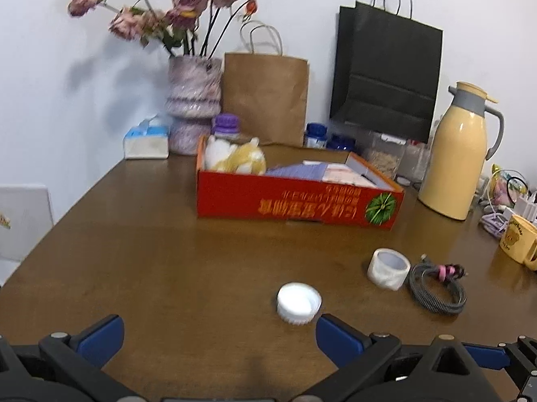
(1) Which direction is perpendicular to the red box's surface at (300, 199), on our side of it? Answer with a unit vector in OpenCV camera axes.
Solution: x=0.17, y=0.46, z=-0.87
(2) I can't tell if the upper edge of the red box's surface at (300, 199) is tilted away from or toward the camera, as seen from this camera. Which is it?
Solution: Toward the camera.
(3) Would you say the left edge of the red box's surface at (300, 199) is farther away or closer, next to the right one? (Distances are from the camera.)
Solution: Closer.
